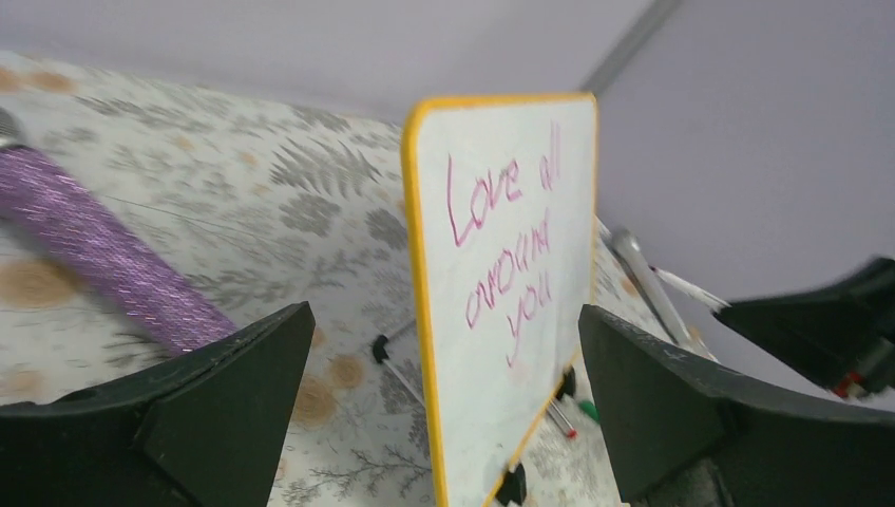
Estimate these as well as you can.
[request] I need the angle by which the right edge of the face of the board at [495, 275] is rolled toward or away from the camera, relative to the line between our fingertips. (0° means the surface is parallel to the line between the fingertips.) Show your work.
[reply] Normal (right, down, forward): (0.86, 0.10, -0.51)
Line between the fingertips: (1.00, 0.00, 0.00)
Result: away from the camera by 59 degrees
